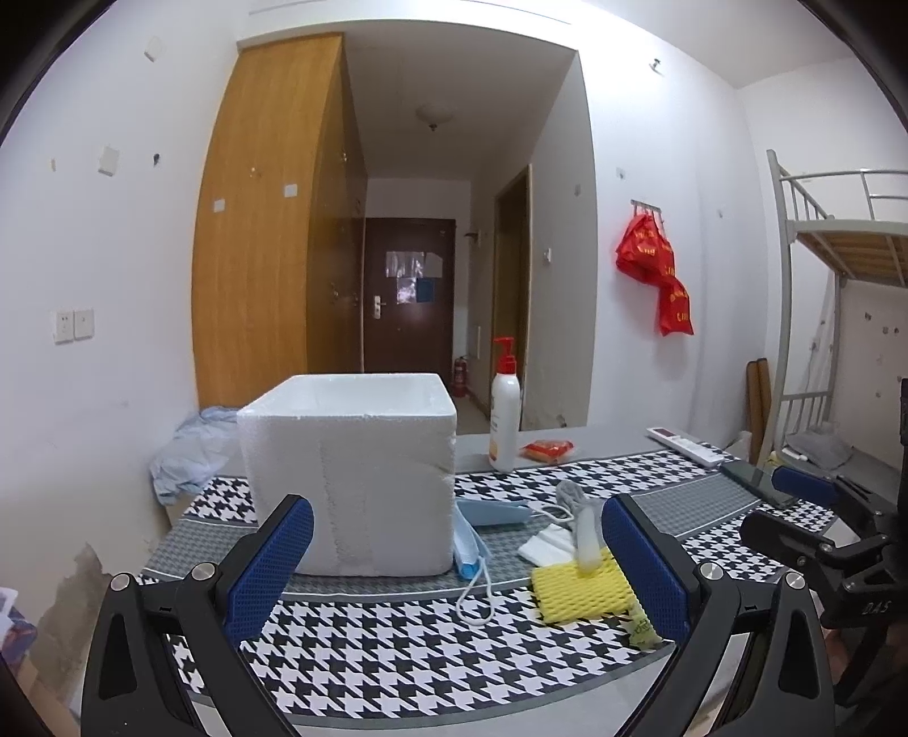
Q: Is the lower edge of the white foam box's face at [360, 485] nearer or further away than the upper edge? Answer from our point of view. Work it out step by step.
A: Normal (right, down, forward): x=0.18, y=0.16, z=-0.97
Result: further away
